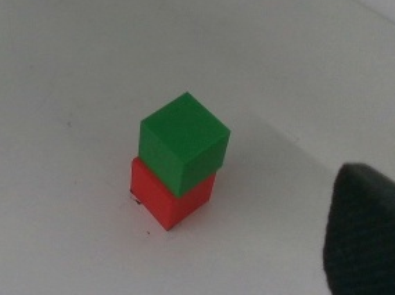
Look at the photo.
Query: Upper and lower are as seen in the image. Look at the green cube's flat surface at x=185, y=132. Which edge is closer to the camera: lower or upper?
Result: The lower edge
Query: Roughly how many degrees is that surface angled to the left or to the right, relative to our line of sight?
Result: 8 deg to the right
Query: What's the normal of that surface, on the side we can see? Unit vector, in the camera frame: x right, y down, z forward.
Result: x=0.13, y=-0.50, z=-0.86
